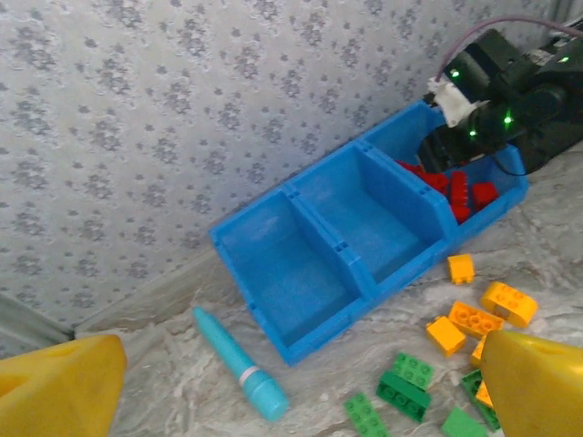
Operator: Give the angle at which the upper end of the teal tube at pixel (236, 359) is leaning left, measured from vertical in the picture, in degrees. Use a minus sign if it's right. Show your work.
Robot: Ends: upper (194, 307); lower (282, 415)
Result: 39
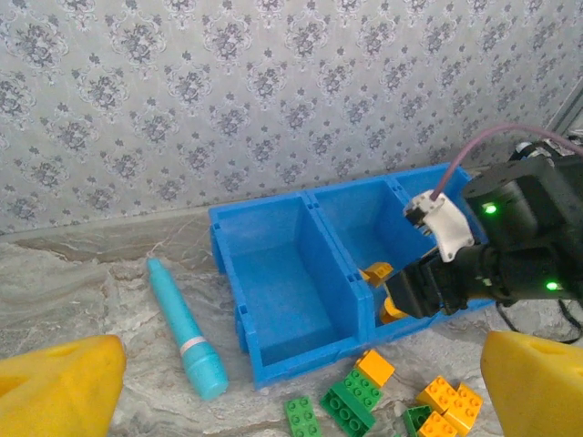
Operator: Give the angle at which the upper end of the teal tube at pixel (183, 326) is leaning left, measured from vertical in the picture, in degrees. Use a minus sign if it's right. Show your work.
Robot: Ends: upper (149, 259); lower (218, 395)
Result: 27
